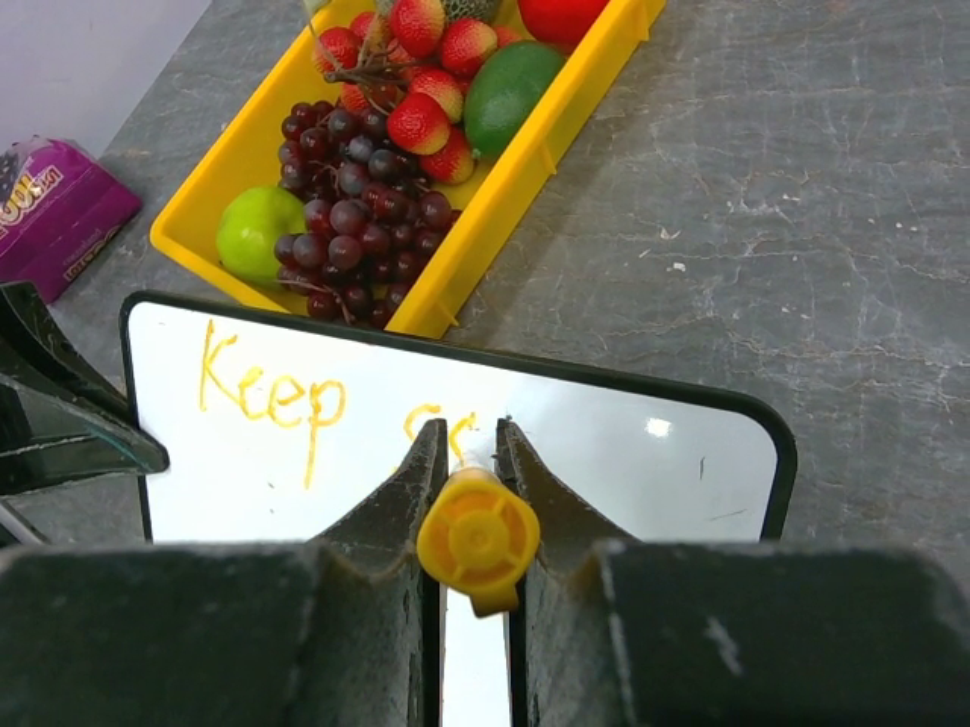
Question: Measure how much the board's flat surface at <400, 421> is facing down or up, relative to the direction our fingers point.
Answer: 36 degrees up

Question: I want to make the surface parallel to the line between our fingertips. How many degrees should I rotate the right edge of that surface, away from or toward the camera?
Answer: turn it 23 degrees away from the camera

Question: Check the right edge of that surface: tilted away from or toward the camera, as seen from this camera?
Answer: toward the camera

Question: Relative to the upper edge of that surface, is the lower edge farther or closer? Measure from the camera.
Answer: farther

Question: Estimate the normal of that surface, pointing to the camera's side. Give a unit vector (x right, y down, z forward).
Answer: [-0.38, 0.24, -0.89]

